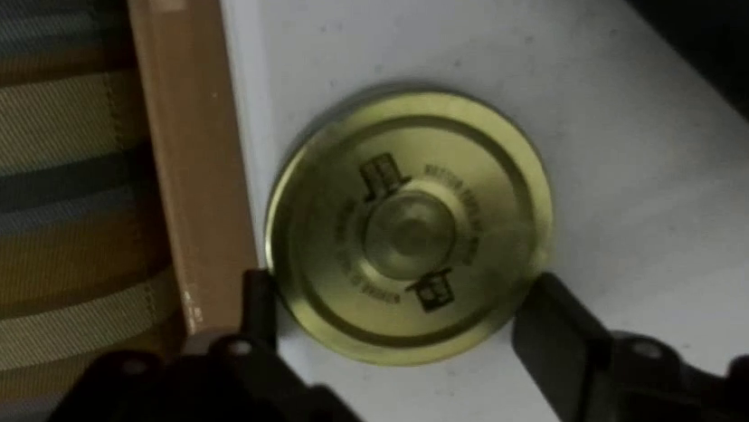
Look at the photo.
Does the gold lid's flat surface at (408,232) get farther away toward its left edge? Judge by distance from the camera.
no
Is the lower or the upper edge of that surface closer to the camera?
upper
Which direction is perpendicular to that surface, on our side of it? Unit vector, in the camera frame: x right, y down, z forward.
[0.14, 0.28, -0.95]
